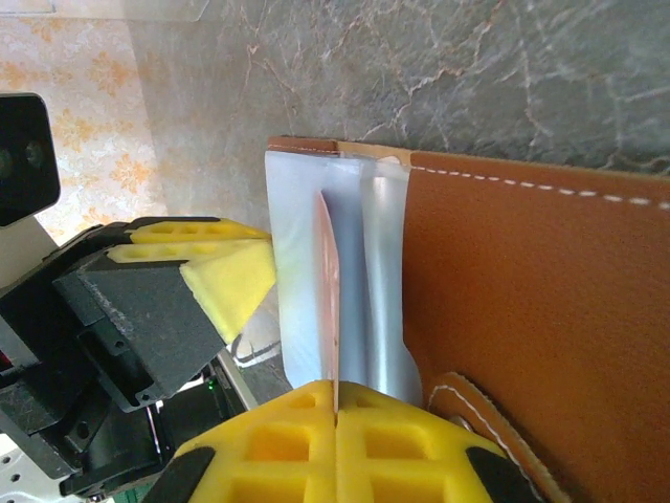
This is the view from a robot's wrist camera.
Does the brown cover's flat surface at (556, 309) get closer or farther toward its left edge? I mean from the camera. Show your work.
Normal (right, down, forward): (-0.86, 0.15, -0.48)
Result: Farther.
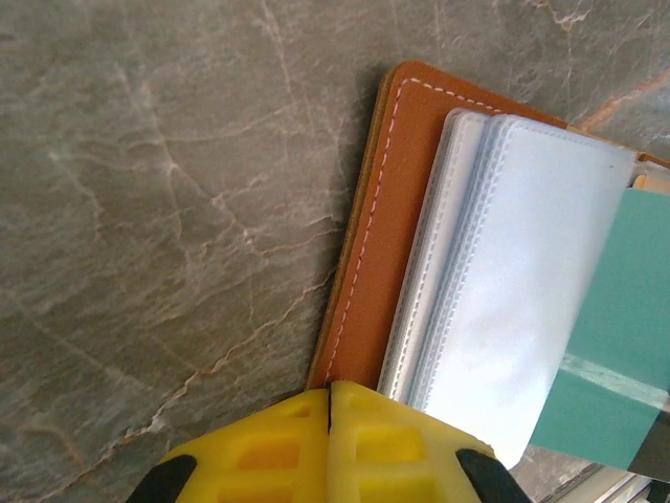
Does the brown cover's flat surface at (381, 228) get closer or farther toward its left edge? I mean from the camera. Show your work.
Normal (right, down, forward): (0.39, 0.34, -0.86)
Result: Closer.
